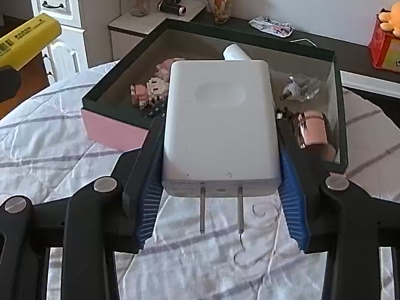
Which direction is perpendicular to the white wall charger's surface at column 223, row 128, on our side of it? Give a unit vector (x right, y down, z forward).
x=-0.02, y=-0.34, z=-0.94
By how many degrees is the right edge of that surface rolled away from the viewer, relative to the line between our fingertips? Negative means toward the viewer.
1
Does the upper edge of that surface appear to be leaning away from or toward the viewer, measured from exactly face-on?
away
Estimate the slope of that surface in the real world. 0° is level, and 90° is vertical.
23 deg
